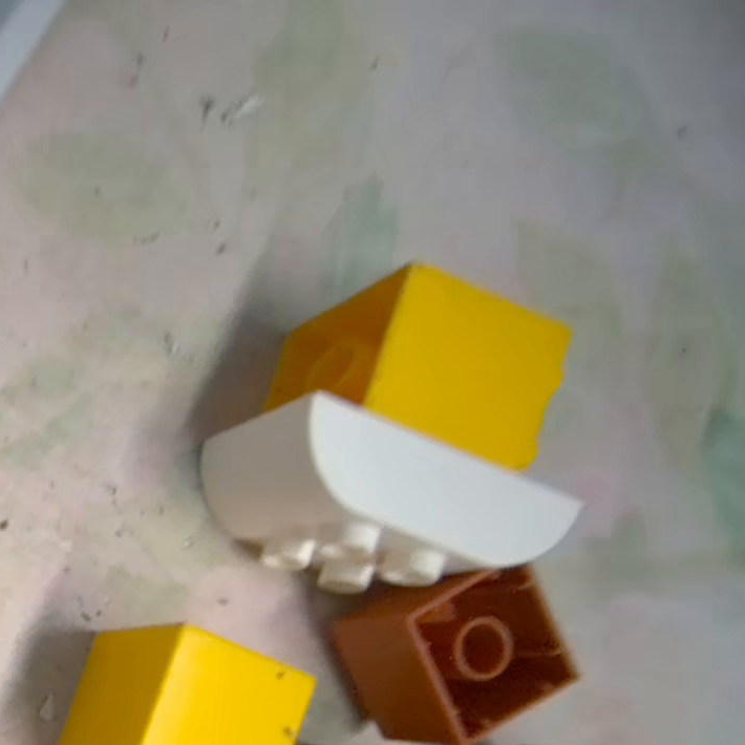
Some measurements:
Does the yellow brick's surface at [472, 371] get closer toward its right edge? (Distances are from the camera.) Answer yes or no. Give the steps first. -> Normal (right, down, forward): [0.69, -0.29, -0.66]
Result: No.
